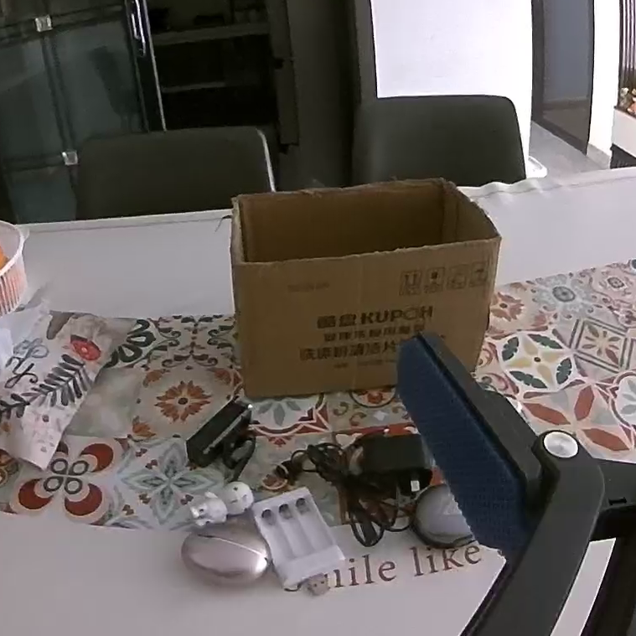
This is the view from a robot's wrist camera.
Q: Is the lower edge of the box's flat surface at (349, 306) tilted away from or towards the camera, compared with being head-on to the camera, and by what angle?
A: Away by 36 degrees.
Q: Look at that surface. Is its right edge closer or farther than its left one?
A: Farther.
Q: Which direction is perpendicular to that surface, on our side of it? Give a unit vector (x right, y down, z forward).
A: x=0.08, y=0.60, z=-0.80
